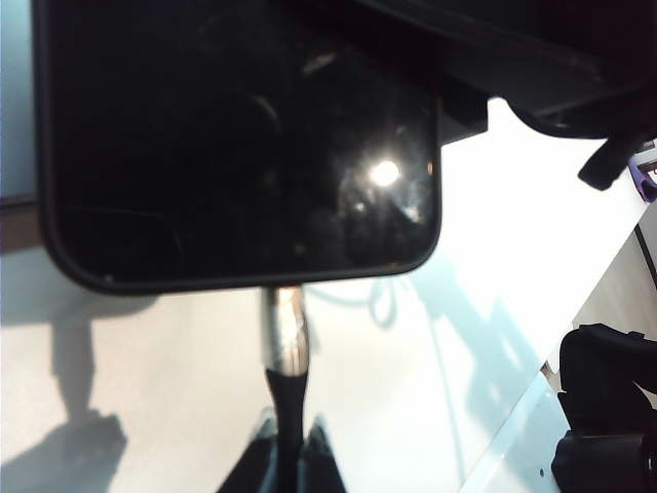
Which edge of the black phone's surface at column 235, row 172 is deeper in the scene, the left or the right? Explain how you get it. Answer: Normal (right, down, forward): [0.44, 0.01, -0.90]
Result: the right edge
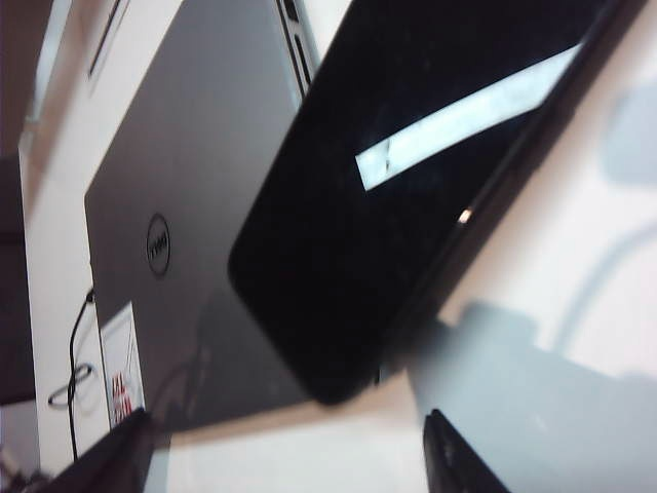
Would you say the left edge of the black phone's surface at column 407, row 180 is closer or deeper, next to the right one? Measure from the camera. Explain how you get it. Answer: Normal (right, down, forward): [-0.66, -0.09, -0.75]
Result: deeper
